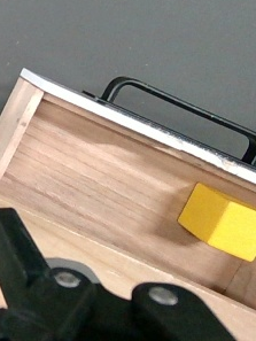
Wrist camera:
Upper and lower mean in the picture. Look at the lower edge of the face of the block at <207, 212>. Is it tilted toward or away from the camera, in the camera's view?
toward
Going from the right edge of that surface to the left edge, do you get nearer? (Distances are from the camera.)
nope
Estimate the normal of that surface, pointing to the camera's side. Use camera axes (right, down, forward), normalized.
[-0.77, -0.23, -0.59]
